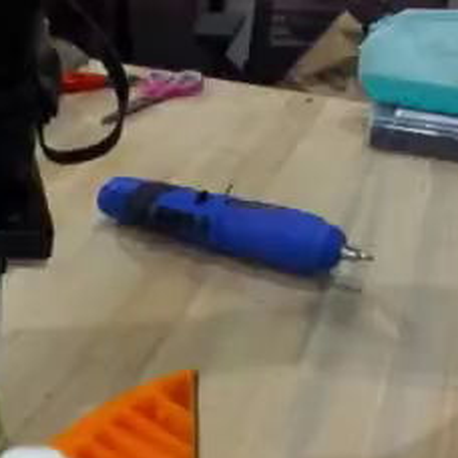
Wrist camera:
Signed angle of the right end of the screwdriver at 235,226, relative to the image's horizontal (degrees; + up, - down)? -15
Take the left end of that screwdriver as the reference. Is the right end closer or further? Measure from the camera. closer
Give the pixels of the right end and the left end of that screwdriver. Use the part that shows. 371,263 and 100,190
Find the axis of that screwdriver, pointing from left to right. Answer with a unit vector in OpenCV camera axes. x=0.90, y=0.24, z=-0.36
